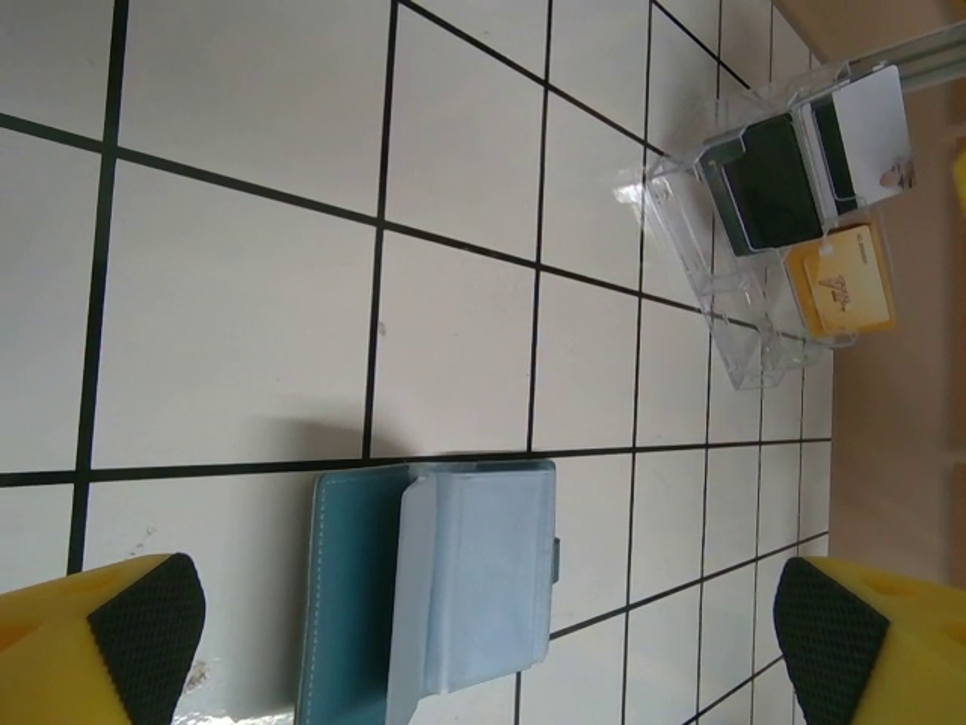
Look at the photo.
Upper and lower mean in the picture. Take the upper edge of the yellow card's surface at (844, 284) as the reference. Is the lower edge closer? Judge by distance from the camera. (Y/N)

N

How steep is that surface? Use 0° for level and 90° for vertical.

71°.

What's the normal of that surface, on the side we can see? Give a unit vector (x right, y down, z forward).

[-0.29, 0.64, -0.72]

